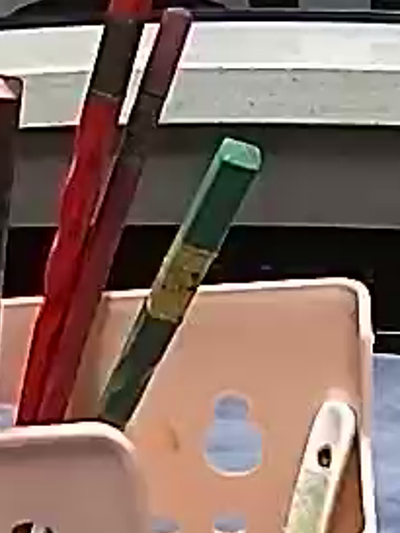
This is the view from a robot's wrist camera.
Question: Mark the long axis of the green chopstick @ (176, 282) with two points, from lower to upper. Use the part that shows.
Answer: (108, 424) and (247, 143)

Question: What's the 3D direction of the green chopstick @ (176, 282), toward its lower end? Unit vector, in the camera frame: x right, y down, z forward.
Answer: [-0.36, 0.71, 0.61]

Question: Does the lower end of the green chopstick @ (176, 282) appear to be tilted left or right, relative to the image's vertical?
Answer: Left

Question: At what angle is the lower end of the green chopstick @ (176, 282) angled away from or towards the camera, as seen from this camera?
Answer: 39 deg away

